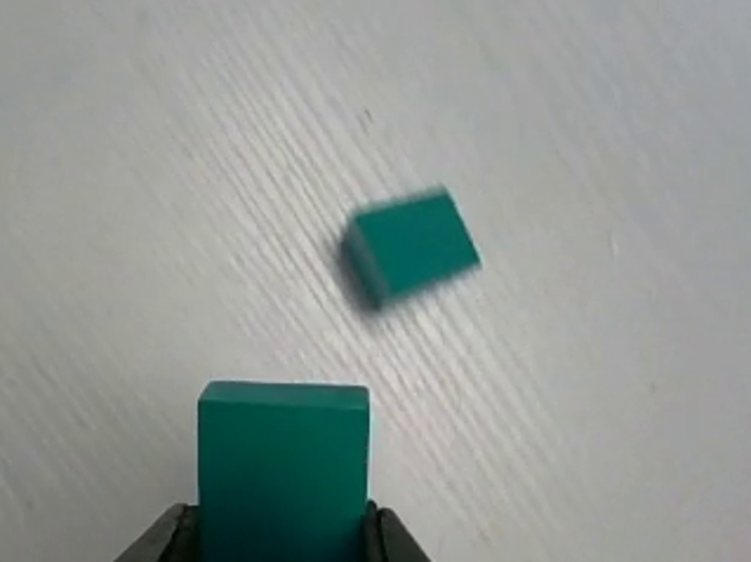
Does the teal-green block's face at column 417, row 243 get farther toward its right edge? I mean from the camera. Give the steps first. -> Normal (right, down, forward): (0.72, -0.36, -0.60)
Result: Yep.
